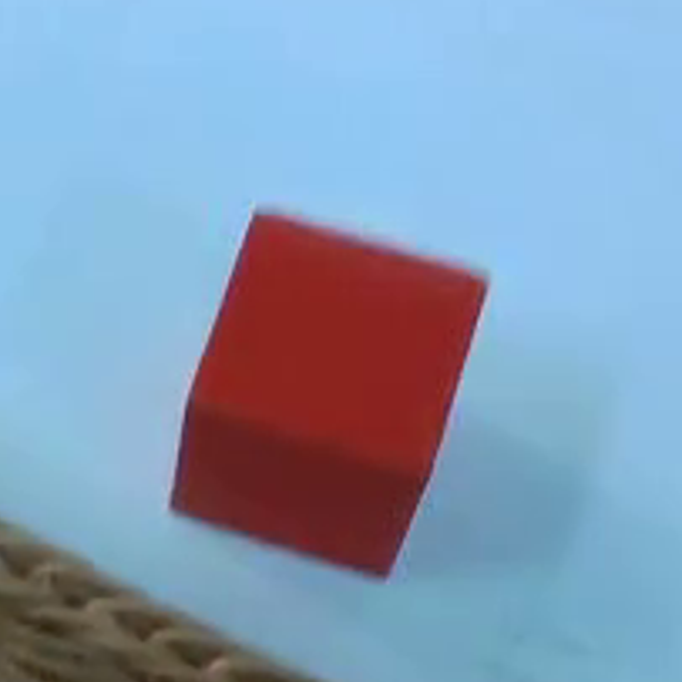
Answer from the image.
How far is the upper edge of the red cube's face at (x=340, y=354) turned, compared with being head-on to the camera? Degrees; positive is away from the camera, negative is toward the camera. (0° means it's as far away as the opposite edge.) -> 28
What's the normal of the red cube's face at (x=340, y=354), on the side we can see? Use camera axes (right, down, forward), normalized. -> x=0.16, y=-0.47, z=-0.86
